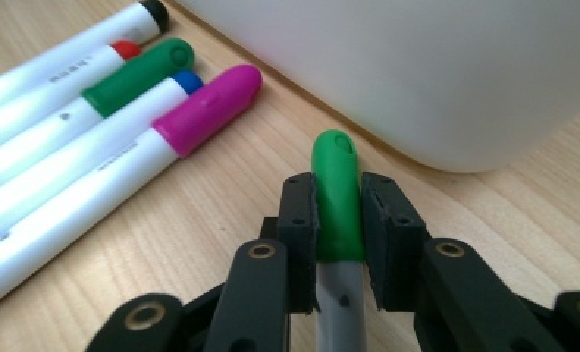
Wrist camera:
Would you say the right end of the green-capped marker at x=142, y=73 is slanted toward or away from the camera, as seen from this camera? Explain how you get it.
Ends: right x=188, y=43; left x=92, y=106
Axis, left to right (right, down, forward): [0.70, -0.65, 0.29]
Result: away from the camera
